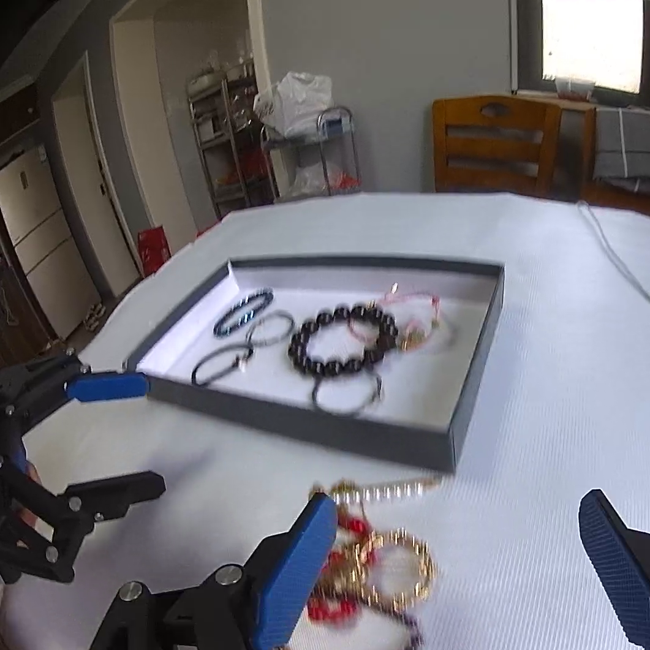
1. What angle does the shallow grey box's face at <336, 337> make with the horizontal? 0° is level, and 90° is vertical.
0 deg
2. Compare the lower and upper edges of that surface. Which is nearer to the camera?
lower
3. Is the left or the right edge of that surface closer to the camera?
right
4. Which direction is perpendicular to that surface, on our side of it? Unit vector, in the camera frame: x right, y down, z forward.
[-0.26, -0.79, -0.55]
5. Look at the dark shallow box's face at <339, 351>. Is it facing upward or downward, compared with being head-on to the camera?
up
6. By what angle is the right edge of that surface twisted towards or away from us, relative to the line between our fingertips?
2 deg towards
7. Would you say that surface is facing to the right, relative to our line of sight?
no
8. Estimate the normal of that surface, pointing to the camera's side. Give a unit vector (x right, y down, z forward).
[-0.26, -0.79, -0.55]
